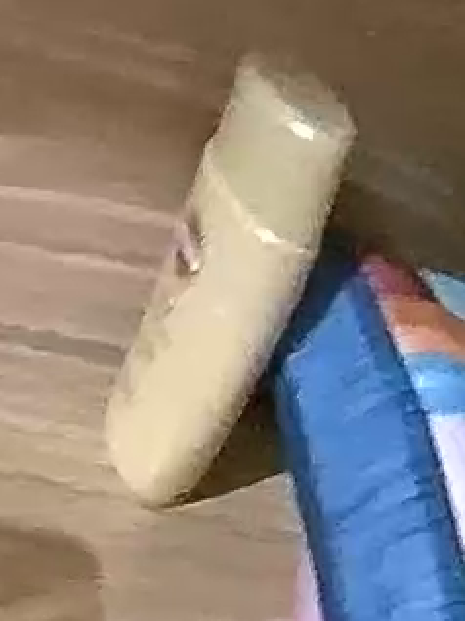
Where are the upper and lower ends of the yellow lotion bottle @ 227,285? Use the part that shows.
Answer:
300,68 and 136,495
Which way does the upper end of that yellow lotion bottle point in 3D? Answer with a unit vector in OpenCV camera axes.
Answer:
[0.37, -0.79, -0.49]
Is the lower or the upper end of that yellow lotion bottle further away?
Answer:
the lower end
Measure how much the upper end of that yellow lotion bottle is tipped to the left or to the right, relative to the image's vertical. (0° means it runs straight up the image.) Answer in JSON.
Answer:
{"direction": "right", "degrees": 21}
